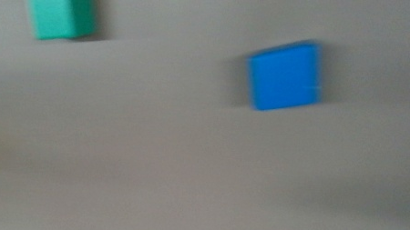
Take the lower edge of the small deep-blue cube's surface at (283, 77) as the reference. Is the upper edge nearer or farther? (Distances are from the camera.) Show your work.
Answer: Normal (right, down, forward): [-0.20, 0.25, -0.95]
Result: nearer
